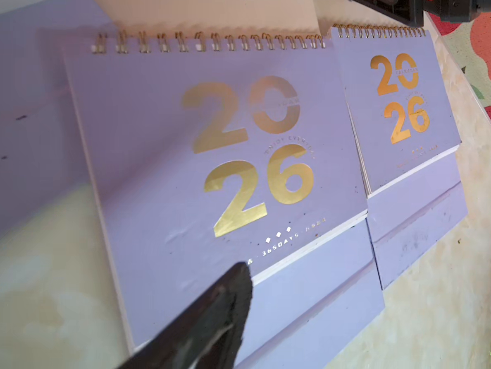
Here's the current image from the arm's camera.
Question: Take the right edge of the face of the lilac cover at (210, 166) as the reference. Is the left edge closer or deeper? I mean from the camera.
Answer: closer

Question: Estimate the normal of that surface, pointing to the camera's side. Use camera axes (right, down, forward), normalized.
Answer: x=0.26, y=0.01, z=-0.97

